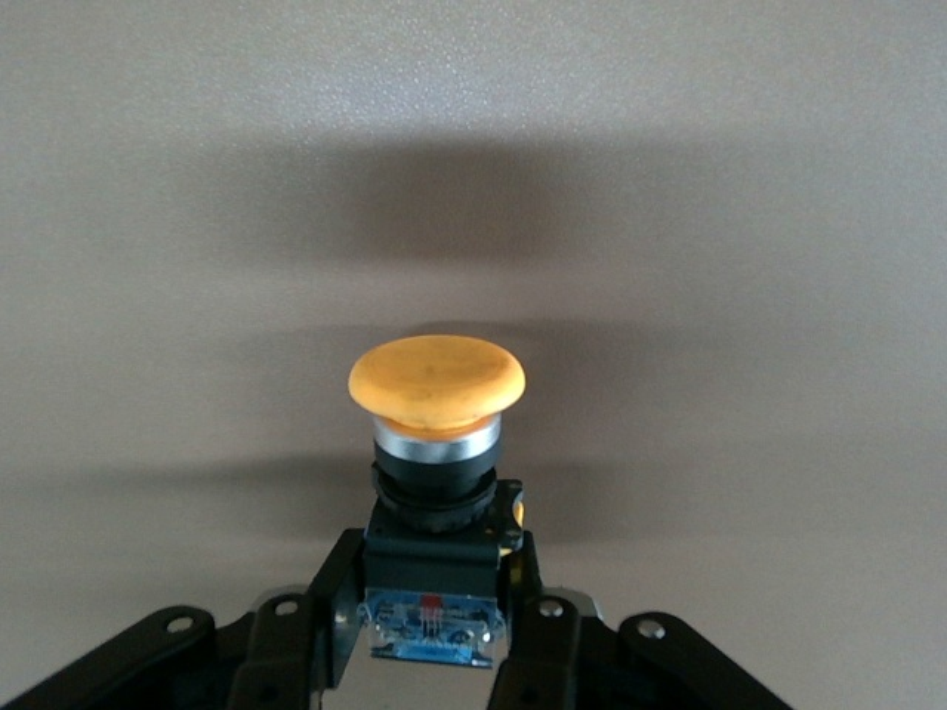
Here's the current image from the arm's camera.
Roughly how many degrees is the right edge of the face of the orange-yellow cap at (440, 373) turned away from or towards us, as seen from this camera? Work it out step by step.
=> Normal (right, down, forward): [0.01, -0.88, -0.47]
Result: 2 degrees towards
